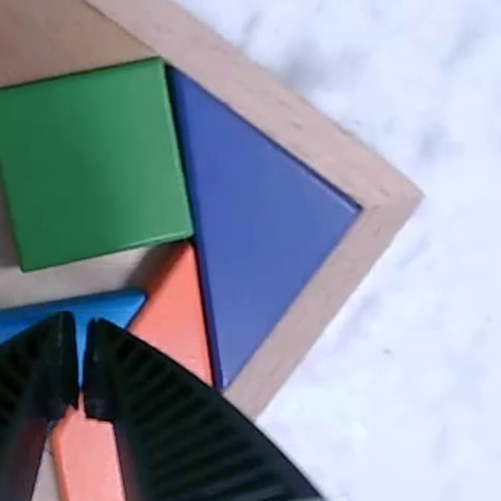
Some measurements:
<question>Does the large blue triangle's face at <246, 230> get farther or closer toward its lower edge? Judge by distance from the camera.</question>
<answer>Farther.</answer>
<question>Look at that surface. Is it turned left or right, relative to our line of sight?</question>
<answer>Right.</answer>
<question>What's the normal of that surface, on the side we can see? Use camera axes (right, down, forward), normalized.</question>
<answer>[0.31, 0.16, -0.94]</answer>
